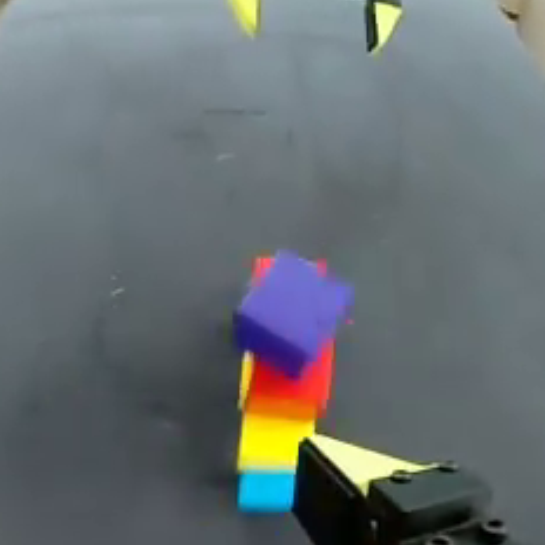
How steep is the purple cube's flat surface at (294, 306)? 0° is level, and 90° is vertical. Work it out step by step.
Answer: Normal (right, down, forward): [0.15, -0.50, -0.86]
Up: [0.11, -0.50, -0.86]
Result: 2°
